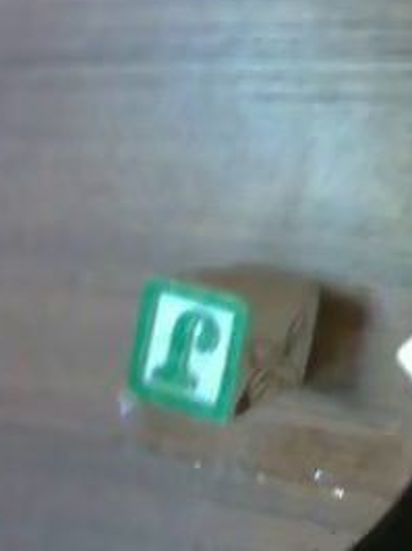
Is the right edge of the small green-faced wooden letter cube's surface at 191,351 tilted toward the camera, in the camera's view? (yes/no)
Yes.
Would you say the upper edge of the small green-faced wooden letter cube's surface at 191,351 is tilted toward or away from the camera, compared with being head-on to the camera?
Toward the camera.
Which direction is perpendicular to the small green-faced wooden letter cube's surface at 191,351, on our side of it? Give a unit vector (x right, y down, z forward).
(-0.62, 0.07, -0.78)
